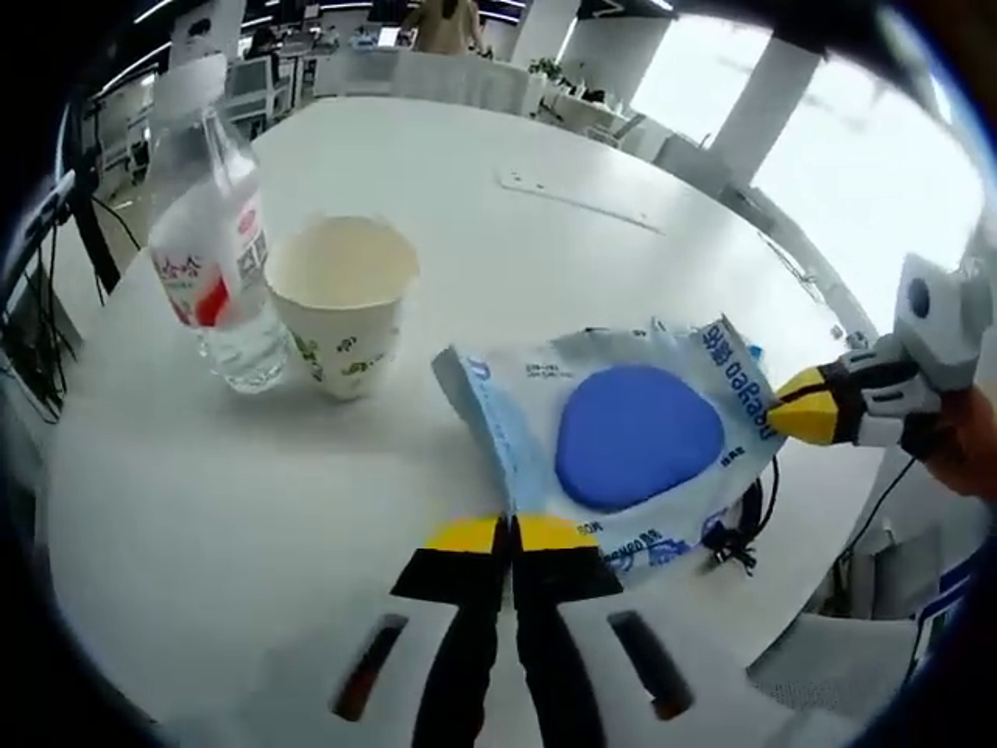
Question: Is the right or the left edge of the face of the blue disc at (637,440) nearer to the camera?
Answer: the left edge

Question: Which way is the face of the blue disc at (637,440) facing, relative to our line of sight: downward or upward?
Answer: upward

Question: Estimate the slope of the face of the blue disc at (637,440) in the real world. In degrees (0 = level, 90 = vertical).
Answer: 10 degrees

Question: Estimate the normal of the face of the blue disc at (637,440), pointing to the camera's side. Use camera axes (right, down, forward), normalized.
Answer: [0.13, -0.45, -0.88]

